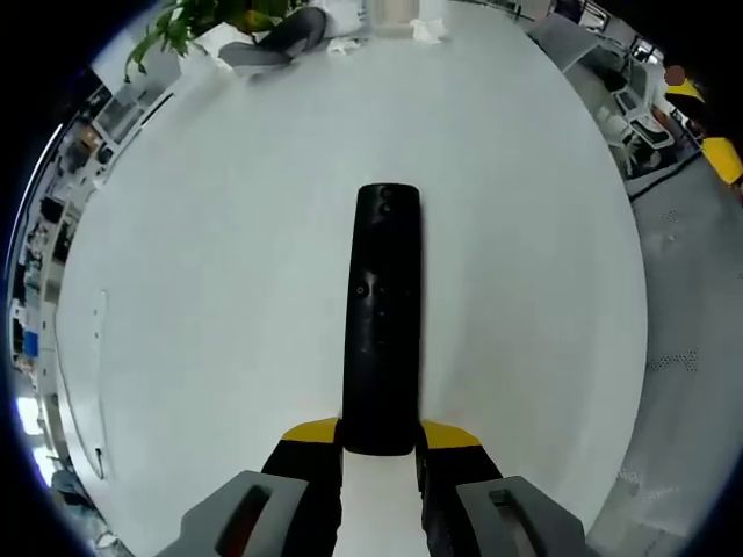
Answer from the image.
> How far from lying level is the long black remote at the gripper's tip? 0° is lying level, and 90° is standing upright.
1°
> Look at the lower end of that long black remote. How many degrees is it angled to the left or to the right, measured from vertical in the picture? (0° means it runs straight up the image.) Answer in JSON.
{"direction": "left", "degrees": 3}
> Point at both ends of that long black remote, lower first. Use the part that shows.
(377, 455) and (389, 184)
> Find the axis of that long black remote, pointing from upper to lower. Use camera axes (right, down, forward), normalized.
x=-0.06, y=0.97, z=-0.26
